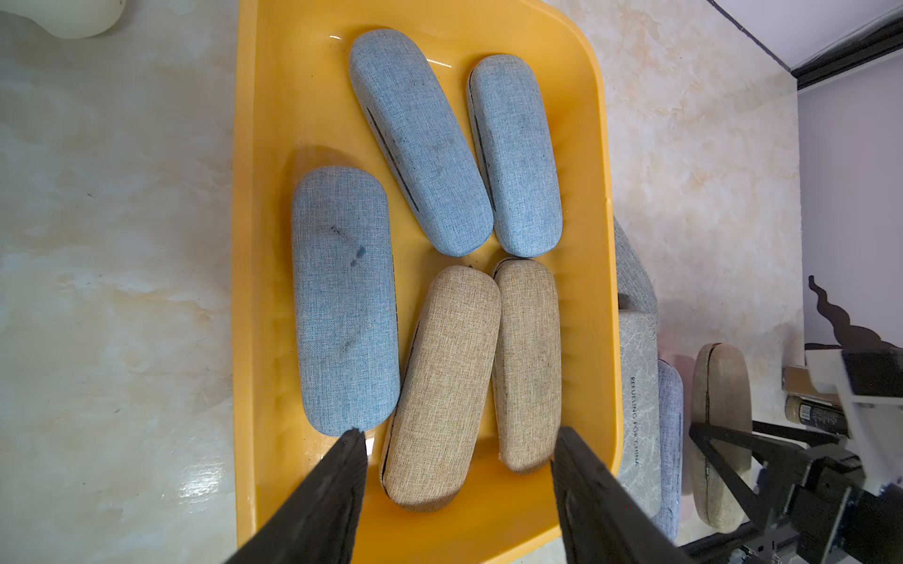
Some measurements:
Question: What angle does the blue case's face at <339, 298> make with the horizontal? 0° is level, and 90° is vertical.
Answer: 12°

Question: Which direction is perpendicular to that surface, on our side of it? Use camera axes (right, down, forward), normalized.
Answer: [0.22, -0.03, -0.97]

